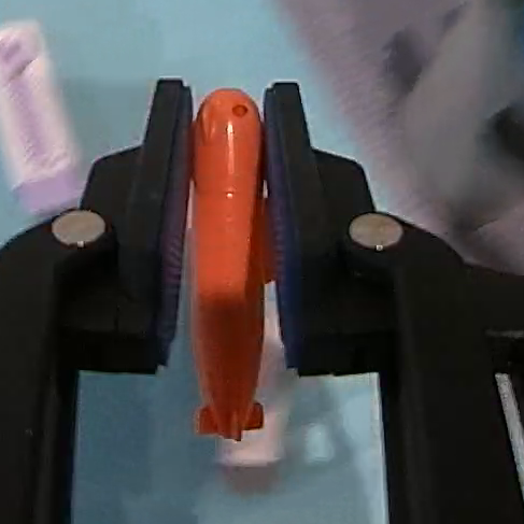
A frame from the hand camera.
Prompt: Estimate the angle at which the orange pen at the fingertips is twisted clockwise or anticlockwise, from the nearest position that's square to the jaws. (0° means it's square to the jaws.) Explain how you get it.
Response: Ends: upper 228,89; lower 231,439
Axis, lower to upper (right, down, forward): (-0.01, -1.00, -0.08)
Fingers: (-0.04, -0.69, 0.72)
Result: 1° anticlockwise

